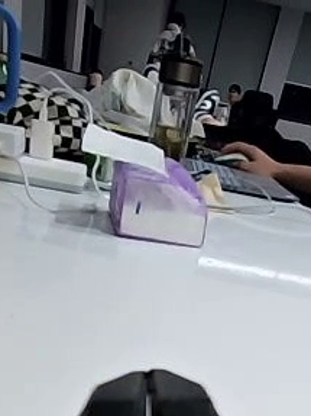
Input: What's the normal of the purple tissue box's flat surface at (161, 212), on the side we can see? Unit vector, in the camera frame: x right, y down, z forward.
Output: (0.16, 0.12, -0.98)
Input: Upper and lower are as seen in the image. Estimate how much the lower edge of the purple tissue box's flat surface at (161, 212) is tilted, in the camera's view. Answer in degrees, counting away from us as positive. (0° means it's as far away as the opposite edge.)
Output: 8
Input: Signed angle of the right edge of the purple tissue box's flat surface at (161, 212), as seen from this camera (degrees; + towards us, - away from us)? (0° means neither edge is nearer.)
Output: -10
